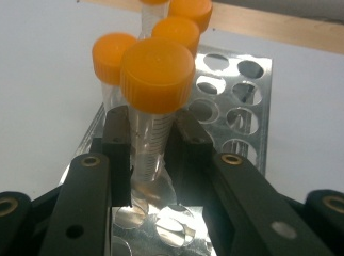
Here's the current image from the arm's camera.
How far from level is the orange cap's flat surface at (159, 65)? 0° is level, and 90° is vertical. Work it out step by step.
Normal (right, down, forward): [0.14, -0.45, -0.88]
Up: [0.14, -0.53, -0.84]
Result: 5°
